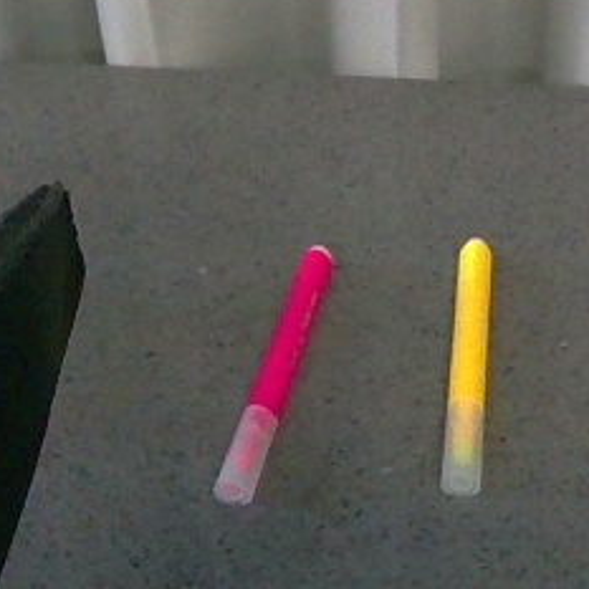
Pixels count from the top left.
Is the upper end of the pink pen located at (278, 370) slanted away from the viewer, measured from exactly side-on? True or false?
true

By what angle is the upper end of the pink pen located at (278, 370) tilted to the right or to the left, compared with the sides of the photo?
right by 20°

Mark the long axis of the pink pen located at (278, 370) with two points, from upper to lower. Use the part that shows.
(323, 247) and (229, 504)

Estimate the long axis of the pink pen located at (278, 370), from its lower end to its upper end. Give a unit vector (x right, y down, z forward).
(0.27, -0.70, 0.66)

